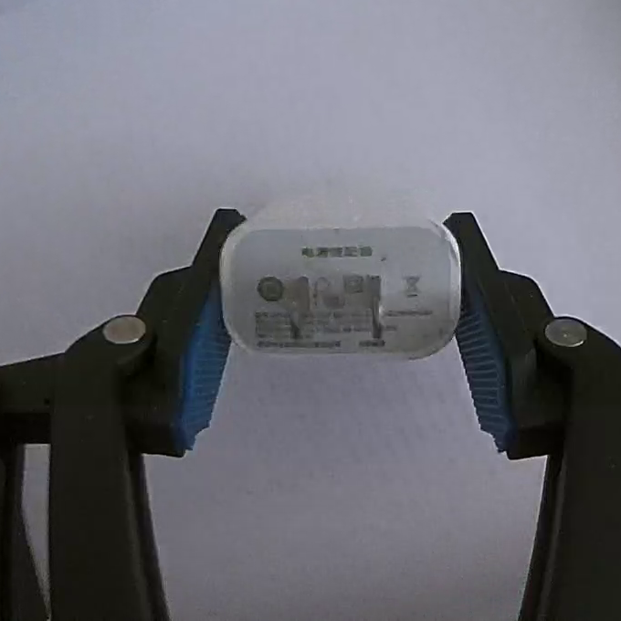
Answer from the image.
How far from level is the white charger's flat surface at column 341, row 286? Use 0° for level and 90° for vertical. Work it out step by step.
Normal (right, down, forward): x=-0.06, y=0.18, z=-0.98
Up: x=-0.09, y=-0.07, z=-0.99
Result: 15 degrees.
